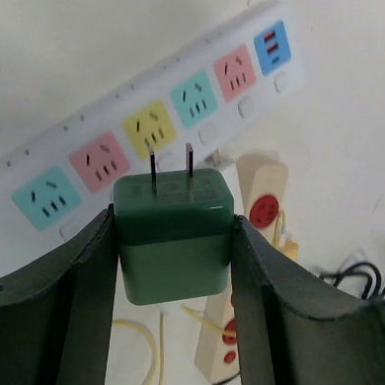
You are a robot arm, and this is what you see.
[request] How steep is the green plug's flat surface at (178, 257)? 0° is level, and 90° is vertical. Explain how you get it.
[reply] Normal (right, down, forward): [0.18, 0.54, -0.83]
Up: [0.54, 0.34, -0.77]
Result: 24°
